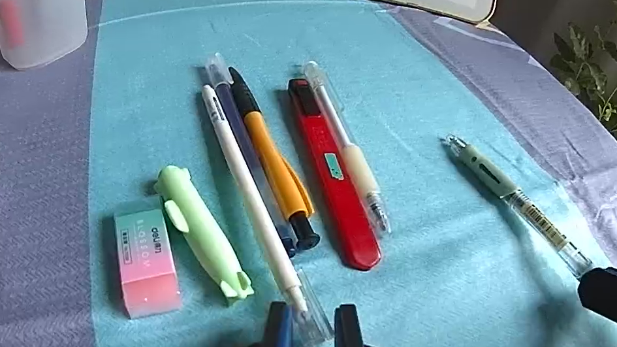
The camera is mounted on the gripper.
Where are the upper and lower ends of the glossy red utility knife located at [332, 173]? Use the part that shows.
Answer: [294, 78] and [368, 270]
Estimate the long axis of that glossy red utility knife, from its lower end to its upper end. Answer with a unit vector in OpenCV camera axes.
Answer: [-0.25, -0.73, 0.63]
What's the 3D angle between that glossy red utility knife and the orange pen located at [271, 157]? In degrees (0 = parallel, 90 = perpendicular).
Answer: 8°.
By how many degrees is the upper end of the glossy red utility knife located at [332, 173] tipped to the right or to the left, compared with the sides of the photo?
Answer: 21° left.
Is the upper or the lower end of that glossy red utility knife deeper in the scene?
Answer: Upper.
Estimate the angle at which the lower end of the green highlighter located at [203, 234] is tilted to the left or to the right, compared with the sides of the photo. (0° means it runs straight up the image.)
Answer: 32° right.
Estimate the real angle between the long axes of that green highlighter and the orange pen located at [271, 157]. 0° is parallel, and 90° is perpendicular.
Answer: 15°.
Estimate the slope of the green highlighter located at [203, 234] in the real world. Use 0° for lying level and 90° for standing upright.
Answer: 3°.
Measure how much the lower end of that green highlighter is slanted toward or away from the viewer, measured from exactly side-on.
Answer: 31° toward.
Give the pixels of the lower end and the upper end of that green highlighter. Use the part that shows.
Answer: [245, 298] and [162, 168]
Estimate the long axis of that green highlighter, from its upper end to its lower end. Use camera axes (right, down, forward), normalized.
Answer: [0.59, 0.67, -0.46]
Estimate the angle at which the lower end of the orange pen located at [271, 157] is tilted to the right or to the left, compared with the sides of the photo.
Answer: 26° right.
